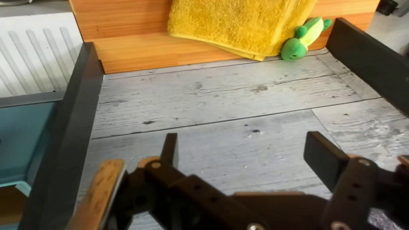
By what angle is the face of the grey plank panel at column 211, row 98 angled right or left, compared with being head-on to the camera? 1 degree right
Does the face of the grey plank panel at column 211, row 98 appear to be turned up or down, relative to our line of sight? Up
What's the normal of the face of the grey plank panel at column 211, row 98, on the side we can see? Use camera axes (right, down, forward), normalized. (-0.01, -0.72, -0.69)
